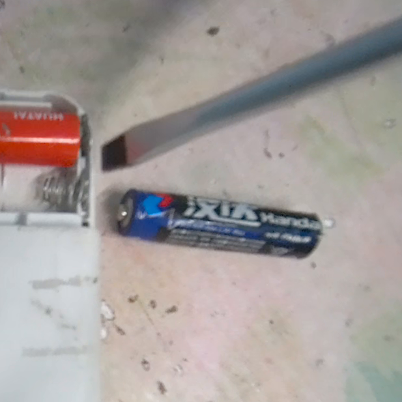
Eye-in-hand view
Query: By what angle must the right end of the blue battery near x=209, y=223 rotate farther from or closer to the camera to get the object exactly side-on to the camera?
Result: Turn it closer to the camera by 32 degrees
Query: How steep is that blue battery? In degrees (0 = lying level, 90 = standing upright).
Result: 1 degree
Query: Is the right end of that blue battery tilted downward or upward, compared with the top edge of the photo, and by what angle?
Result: Downward by 8 degrees
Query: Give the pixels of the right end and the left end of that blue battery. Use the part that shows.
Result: x=320, y=238 and x=117, y=211
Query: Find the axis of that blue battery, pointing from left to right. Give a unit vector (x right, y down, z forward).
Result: [0.85, 0.17, 0.49]
